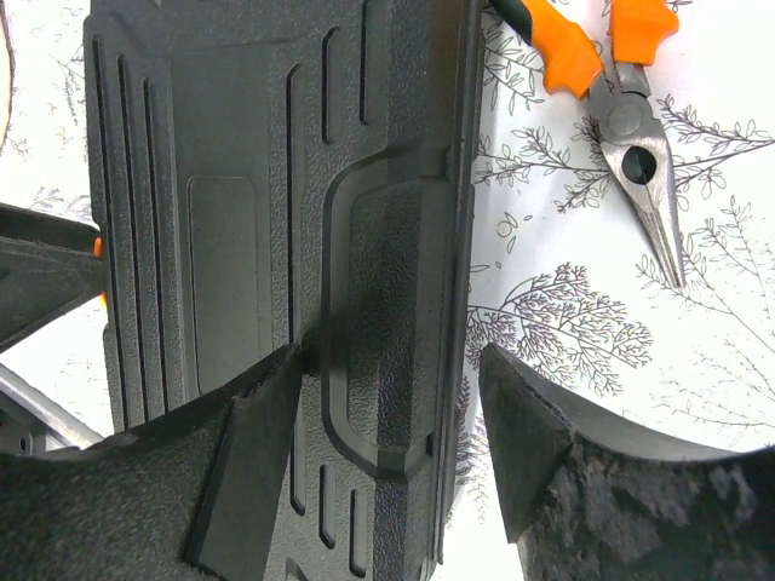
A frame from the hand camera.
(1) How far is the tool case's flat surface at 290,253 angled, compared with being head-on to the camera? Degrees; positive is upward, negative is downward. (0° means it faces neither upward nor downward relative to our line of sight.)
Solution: -7
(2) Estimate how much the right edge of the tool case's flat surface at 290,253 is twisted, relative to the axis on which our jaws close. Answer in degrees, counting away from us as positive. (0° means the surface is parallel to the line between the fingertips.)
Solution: -24
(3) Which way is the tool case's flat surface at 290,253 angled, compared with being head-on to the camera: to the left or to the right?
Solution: Left.
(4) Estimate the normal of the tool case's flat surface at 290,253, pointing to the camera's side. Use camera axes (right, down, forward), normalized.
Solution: [-0.42, 0.16, -0.89]
